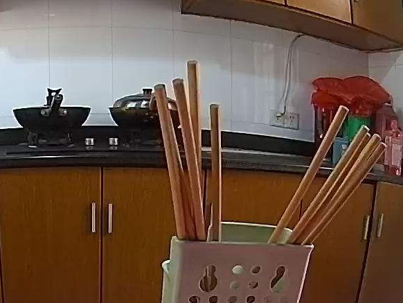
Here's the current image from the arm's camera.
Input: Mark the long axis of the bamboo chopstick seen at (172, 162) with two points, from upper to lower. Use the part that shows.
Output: (159, 85) and (182, 240)
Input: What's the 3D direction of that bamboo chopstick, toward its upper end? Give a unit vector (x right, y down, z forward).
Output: x=-0.07, y=-0.84, z=-0.54
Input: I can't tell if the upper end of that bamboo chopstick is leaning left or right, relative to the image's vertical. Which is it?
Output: left
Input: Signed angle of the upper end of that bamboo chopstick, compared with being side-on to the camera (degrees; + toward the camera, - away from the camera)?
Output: 35
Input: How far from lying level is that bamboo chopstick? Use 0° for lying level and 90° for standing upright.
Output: 58 degrees
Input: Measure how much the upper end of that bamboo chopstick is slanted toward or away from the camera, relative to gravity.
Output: 31 degrees toward
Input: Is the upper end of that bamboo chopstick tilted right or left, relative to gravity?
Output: left
